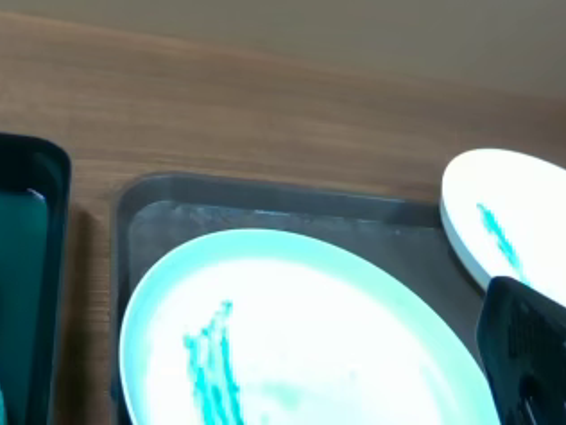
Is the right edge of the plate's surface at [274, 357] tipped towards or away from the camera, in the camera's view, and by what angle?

away from the camera by 22°

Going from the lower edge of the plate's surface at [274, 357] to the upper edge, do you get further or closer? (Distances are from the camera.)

further

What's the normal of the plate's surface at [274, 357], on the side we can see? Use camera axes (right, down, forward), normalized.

[0.32, -0.72, -0.62]

